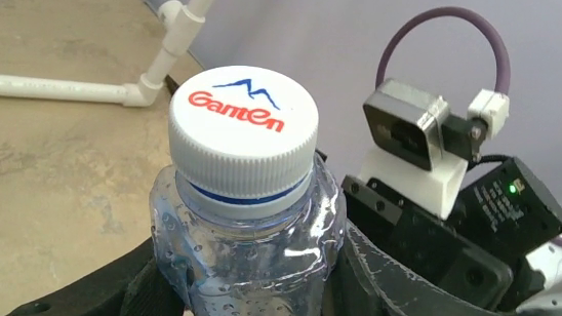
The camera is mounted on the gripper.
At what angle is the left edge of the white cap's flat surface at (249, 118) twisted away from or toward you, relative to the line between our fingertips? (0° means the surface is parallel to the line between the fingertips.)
Toward by 4 degrees
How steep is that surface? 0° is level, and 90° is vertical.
30 degrees
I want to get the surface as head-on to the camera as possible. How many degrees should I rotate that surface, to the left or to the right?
Turn it left by 2 degrees
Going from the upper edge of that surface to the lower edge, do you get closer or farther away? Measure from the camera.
Closer
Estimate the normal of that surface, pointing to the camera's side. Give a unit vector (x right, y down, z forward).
[0.08, -0.68, -0.73]
